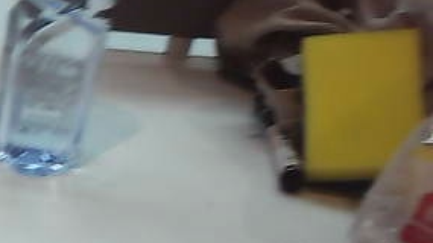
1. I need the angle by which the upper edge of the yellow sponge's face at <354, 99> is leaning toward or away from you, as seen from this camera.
away by 26 degrees
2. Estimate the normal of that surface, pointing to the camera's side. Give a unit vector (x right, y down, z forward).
x=-0.08, y=-0.42, z=-0.90
